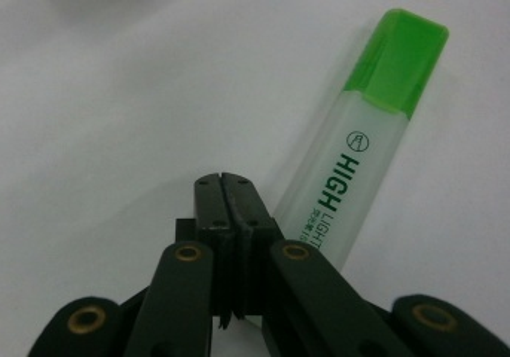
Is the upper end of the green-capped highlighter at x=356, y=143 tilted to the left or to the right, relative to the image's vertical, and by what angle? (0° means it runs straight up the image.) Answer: 27° right
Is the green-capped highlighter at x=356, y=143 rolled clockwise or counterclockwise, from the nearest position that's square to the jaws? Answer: CW
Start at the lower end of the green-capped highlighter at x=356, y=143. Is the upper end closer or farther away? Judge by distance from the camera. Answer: farther away
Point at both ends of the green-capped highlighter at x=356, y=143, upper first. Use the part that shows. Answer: x=421, y=14 and x=302, y=249
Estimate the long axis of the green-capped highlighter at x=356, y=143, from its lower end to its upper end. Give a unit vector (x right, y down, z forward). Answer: x=0.46, y=-0.87, z=0.18
